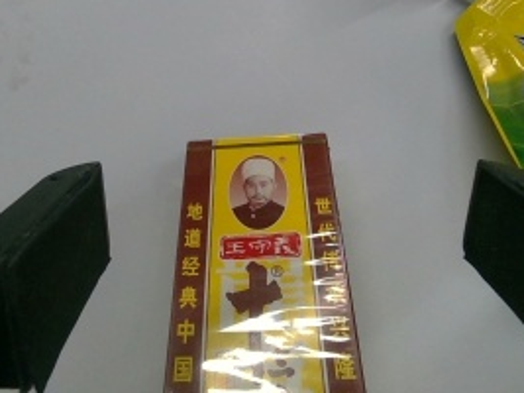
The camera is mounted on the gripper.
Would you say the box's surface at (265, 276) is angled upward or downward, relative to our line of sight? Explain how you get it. Normal (right, down, forward): [-0.04, -0.54, -0.84]
Result: upward
